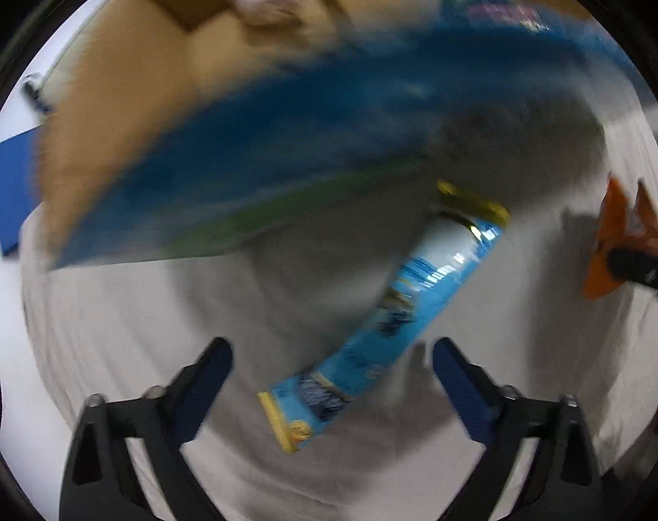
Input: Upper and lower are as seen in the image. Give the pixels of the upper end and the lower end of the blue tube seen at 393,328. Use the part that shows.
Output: 485,194 and 281,447
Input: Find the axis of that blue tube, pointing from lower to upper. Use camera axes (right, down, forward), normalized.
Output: x=0.59, y=-0.80, z=-0.07
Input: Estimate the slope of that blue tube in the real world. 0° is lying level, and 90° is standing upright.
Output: 1 degree.
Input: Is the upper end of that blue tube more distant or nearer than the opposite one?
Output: Nearer.
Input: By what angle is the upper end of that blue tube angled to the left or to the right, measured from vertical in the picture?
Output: 39 degrees right.
